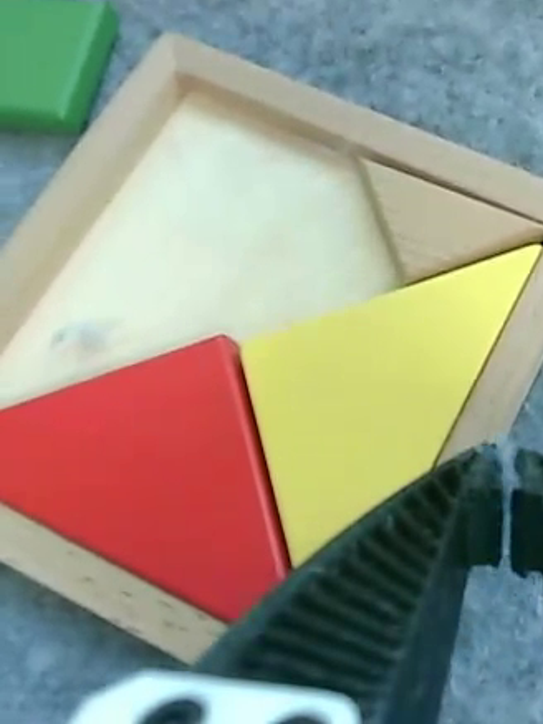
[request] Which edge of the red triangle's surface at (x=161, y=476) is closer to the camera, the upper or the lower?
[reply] Lower.
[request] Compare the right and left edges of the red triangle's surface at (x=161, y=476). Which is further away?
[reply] Left.
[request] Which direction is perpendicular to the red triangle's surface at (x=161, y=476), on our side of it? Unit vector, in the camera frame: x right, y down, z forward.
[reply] x=-0.35, y=-0.27, z=-0.90
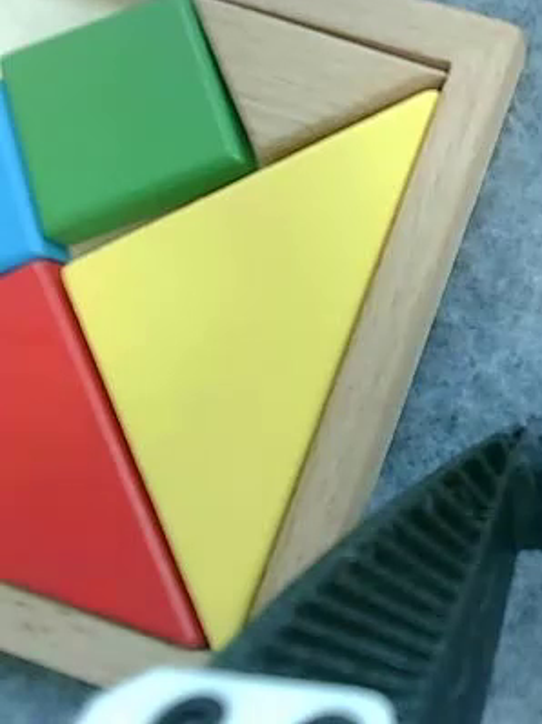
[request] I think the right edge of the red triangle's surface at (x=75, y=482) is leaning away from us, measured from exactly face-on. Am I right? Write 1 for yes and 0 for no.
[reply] 0
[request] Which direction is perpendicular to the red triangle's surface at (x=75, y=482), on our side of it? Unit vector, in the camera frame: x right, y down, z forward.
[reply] x=-0.40, y=-0.08, z=-0.91
